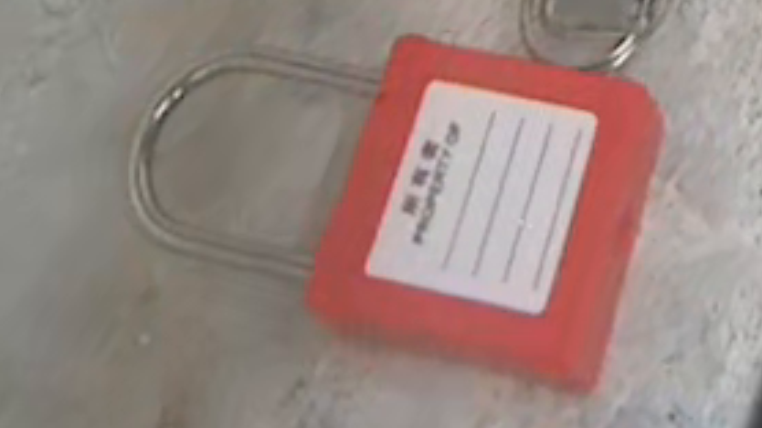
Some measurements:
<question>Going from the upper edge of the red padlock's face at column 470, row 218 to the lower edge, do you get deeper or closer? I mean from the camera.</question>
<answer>closer</answer>
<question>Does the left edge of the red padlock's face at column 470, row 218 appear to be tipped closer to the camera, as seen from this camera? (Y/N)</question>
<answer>N</answer>
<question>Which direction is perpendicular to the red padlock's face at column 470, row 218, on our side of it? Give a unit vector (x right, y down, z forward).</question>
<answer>x=-0.28, y=-0.26, z=-0.92</answer>
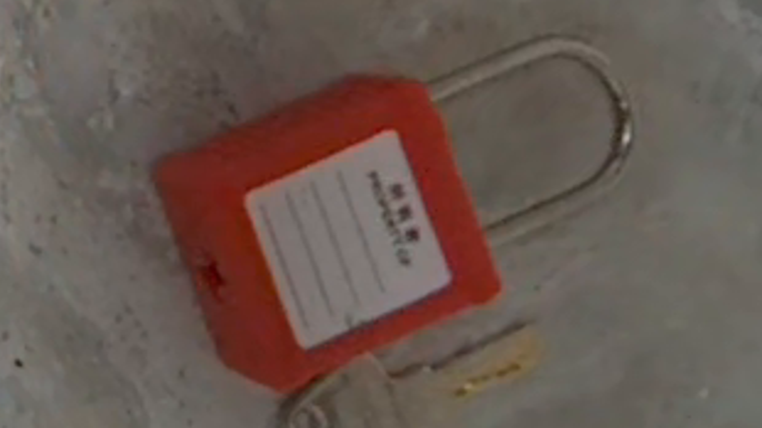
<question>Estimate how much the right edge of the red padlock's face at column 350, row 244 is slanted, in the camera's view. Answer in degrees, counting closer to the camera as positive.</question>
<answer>-30</answer>
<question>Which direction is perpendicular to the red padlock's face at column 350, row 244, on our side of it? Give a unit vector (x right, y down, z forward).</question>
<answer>x=0.50, y=0.11, z=-0.86</answer>
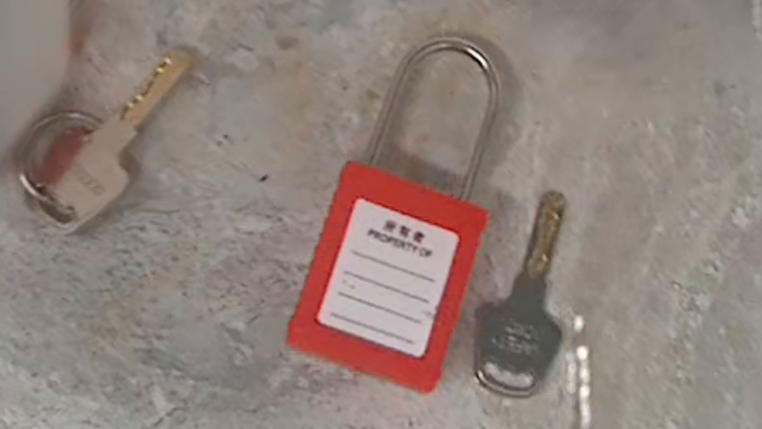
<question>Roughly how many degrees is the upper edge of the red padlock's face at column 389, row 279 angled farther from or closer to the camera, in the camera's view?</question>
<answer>farther from the camera by 7 degrees</answer>
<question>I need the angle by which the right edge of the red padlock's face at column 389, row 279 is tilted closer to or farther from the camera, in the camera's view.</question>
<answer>farther from the camera by 4 degrees</answer>
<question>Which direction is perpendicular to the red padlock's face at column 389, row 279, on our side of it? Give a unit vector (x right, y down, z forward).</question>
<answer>x=0.06, y=-0.17, z=-0.98</answer>
